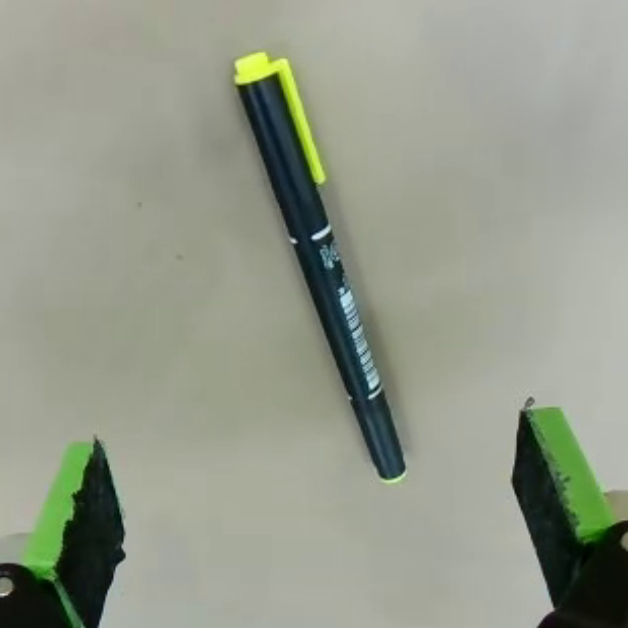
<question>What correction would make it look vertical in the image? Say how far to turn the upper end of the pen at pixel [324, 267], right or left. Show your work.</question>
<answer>Ends: upper [252, 54]; lower [393, 481]
Result: turn it right by 18°</answer>
